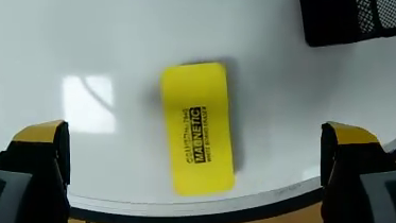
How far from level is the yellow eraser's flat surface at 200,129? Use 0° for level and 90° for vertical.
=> 2°
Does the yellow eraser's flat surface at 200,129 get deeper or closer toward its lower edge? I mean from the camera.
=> deeper
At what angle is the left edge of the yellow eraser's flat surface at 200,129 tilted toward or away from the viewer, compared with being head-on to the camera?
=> toward the viewer by 2°
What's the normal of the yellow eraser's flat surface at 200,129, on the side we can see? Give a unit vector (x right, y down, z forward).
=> [0.02, 0.18, -0.98]
